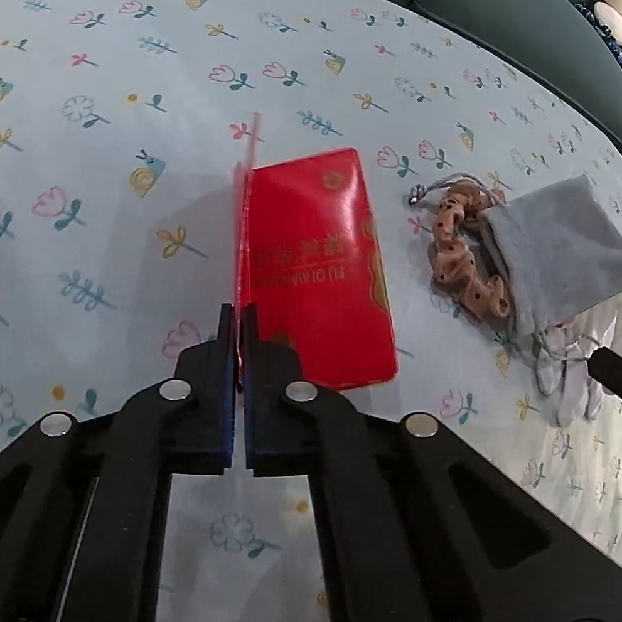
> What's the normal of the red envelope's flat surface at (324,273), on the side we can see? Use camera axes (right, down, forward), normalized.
[-0.05, -0.15, -0.99]
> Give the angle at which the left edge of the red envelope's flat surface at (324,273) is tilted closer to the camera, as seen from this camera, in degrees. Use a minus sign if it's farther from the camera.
-1
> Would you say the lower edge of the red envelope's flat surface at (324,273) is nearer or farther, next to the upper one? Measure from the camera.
Nearer
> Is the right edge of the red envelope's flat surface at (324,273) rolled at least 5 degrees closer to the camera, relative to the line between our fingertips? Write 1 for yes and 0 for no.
1
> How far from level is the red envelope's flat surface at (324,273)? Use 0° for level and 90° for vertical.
23 degrees
